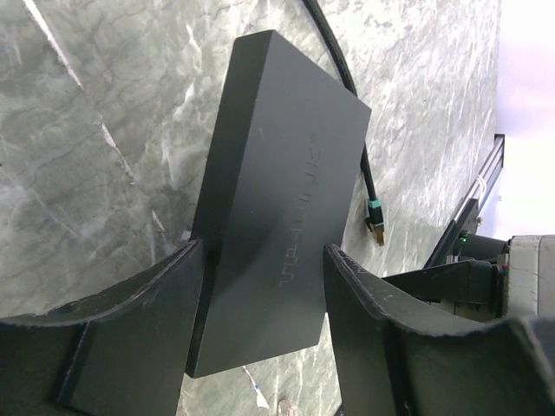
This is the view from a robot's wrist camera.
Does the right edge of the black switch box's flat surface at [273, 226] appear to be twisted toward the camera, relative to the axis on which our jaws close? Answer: nope
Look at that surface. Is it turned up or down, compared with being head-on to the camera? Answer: down
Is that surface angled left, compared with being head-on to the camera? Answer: nope
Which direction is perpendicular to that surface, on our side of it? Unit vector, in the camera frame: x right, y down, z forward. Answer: [0.70, 0.18, -0.69]
